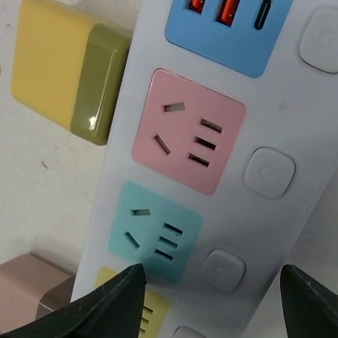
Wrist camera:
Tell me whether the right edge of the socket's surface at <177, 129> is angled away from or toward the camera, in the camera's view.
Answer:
toward the camera
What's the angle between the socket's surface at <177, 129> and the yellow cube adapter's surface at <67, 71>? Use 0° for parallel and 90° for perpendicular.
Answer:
4°
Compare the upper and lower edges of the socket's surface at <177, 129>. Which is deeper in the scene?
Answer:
the lower edge
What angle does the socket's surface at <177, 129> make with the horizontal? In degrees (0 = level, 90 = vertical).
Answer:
0°
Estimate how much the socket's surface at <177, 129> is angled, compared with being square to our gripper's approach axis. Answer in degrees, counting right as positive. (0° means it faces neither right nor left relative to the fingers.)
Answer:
-17
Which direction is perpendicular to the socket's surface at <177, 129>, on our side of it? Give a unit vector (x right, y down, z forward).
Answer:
(-0.38, 0.23, -0.90)
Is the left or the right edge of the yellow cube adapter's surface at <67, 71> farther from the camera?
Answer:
the left edge
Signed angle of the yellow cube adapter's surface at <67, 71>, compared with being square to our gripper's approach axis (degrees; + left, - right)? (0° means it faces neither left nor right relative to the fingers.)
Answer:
22
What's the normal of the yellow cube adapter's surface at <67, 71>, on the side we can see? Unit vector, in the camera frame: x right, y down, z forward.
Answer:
(-0.44, 0.24, -0.86)
